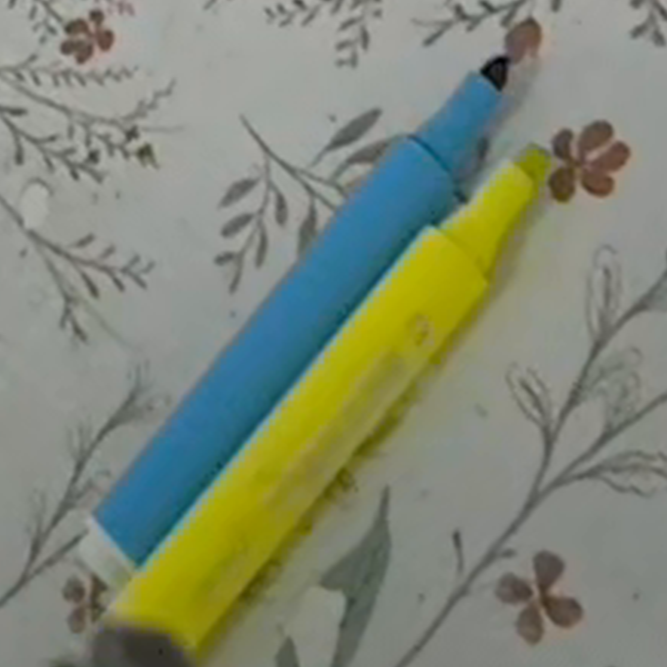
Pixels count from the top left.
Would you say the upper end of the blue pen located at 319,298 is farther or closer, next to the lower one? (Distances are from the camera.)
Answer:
farther
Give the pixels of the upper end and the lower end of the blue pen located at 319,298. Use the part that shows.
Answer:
523,60 and 108,542
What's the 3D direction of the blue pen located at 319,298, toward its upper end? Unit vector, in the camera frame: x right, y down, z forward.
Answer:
[0.68, -0.71, 0.17]
